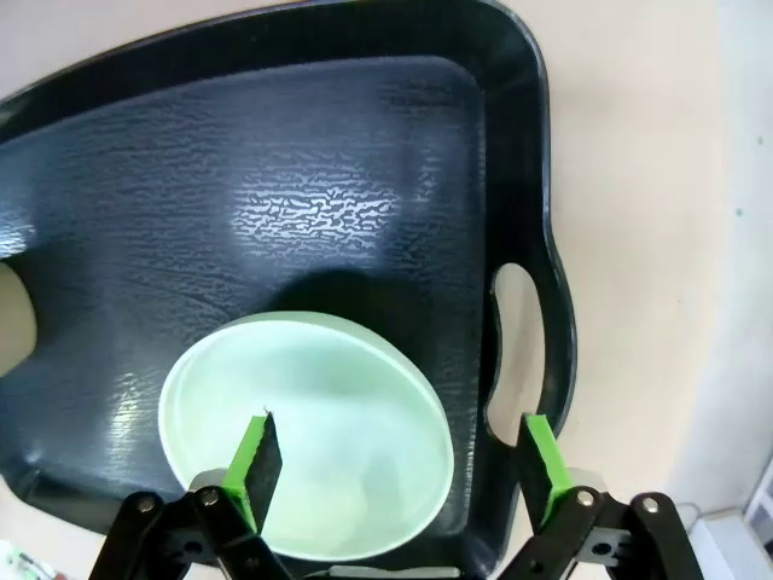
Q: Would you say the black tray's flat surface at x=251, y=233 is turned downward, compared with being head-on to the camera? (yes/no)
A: Yes
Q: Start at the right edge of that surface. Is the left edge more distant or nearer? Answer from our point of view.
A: More distant
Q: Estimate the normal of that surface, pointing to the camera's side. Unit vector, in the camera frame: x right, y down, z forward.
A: (-0.08, 0.31, -0.95)
